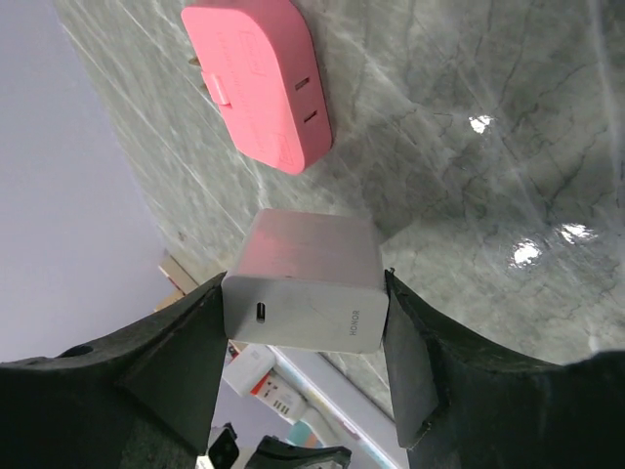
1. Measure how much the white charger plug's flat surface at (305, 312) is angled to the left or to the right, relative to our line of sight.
to the left by 8 degrees
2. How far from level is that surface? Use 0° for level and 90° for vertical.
47 degrees
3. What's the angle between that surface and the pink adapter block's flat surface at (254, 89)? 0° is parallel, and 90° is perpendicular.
47 degrees
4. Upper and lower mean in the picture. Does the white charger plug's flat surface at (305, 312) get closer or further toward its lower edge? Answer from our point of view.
further
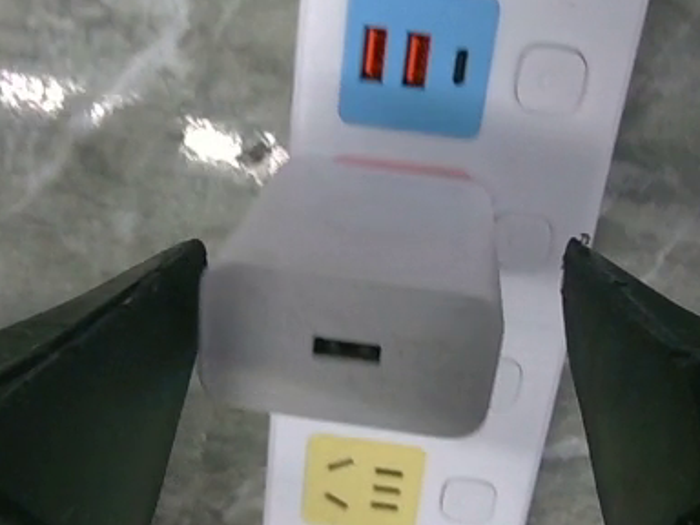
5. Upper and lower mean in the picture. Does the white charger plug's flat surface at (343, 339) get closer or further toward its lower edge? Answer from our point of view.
further
